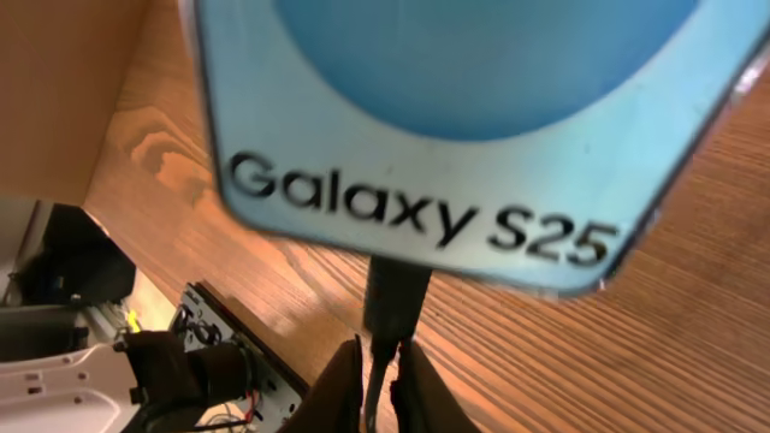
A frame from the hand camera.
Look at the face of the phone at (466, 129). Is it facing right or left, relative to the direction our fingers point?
left
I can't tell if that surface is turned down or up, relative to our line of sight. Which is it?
down
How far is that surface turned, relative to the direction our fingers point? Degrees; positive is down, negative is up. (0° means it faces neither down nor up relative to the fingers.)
5
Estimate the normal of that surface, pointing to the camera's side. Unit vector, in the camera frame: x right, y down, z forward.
[-0.17, 0.49, -0.86]
